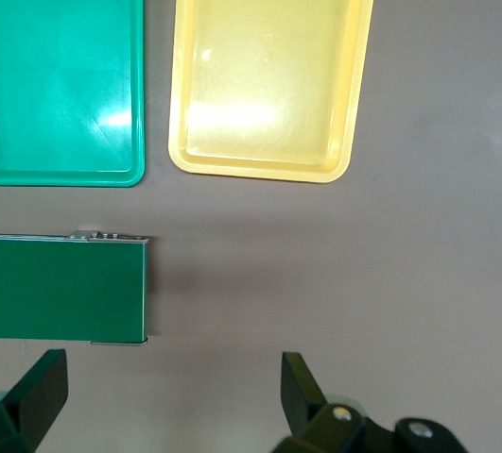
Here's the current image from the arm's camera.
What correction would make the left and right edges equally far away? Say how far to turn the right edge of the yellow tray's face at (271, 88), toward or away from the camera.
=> Turn it toward the camera by 11 degrees.
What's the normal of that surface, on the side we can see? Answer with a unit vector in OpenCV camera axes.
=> (0.13, 0.19, -0.97)
